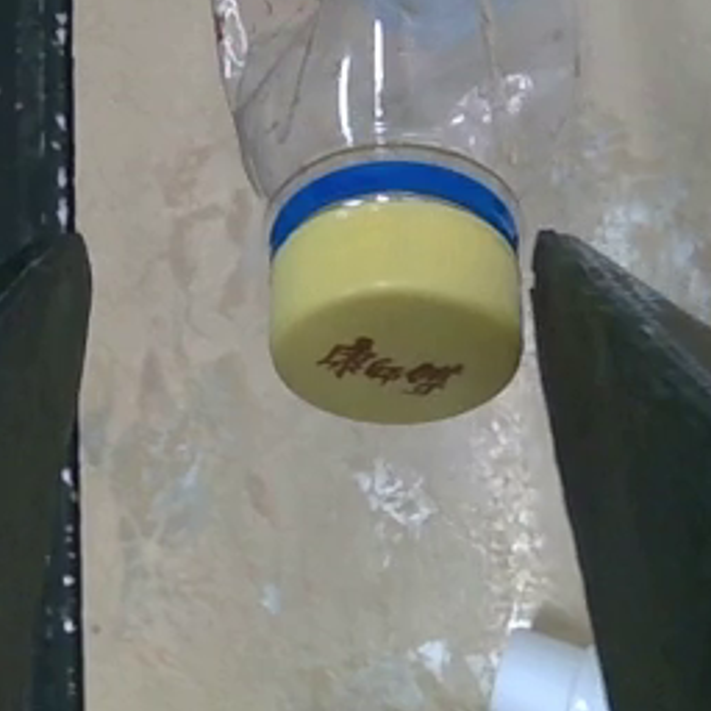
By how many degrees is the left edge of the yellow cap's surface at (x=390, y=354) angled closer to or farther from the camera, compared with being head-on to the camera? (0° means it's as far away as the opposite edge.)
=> 1° farther.
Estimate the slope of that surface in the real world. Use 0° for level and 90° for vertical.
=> 55°.
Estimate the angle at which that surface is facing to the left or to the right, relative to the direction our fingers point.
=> 3° left.
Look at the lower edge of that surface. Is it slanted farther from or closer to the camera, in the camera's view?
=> Farther.
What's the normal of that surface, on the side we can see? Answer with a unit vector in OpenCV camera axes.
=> (-0.03, 0.80, -0.60)
